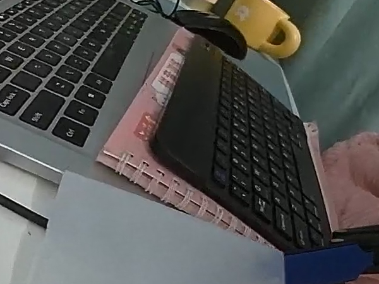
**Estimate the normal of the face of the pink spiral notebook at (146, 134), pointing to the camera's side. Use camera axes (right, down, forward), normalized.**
(0.51, -0.72, -0.46)

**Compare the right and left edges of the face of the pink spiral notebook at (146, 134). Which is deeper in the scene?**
right

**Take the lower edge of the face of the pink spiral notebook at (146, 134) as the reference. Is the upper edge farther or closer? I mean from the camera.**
farther

